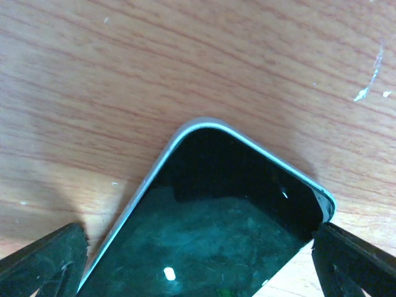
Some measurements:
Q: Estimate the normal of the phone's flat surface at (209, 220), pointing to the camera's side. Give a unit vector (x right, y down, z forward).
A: (0.09, 0.39, -0.92)
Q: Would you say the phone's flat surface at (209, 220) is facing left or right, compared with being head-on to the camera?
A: right
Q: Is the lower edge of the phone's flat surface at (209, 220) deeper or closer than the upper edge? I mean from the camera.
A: deeper
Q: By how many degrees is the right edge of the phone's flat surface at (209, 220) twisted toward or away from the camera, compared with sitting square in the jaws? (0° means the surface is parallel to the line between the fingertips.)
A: 6° away from the camera
